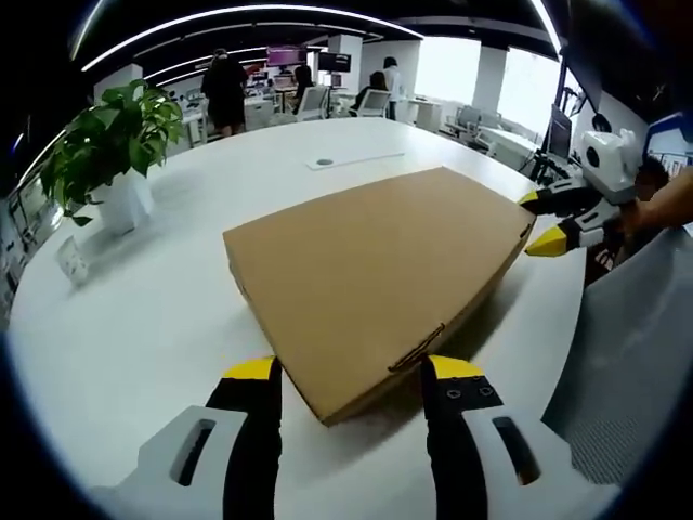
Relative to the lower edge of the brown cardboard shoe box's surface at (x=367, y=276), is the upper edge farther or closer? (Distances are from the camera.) Farther
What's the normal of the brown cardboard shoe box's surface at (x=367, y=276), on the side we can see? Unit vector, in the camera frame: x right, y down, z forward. x=0.03, y=-0.70, z=-0.72
